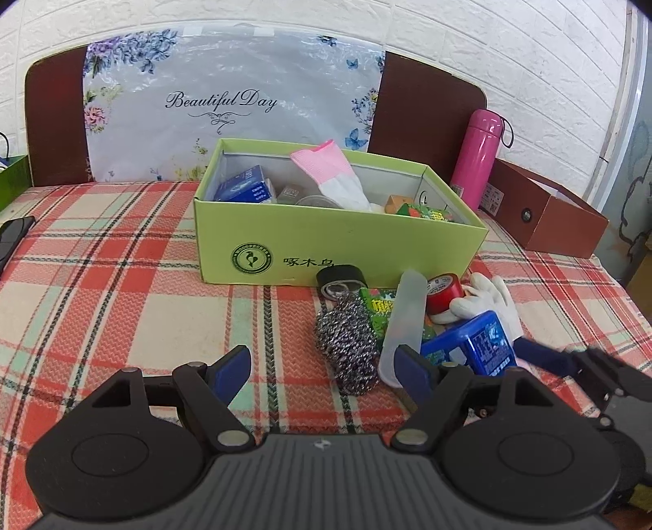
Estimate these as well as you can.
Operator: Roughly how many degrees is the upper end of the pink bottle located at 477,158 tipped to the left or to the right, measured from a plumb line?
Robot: 2 degrees to the left
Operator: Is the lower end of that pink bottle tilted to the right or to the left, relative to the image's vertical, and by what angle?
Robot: 18 degrees to the left
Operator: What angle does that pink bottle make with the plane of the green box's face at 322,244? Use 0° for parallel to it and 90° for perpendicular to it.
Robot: 14 degrees
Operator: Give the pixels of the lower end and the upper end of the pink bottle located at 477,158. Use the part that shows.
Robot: 461,204 and 491,111
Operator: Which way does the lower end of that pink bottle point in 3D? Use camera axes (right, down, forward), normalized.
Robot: x=-0.26, y=0.88, z=0.41
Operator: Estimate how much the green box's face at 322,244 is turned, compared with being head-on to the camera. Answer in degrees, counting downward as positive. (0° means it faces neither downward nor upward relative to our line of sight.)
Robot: 38
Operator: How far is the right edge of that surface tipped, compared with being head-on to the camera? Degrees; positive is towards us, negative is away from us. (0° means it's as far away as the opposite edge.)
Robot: -11
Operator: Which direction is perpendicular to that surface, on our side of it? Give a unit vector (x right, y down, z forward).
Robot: x=0.16, y=0.67, z=-0.73
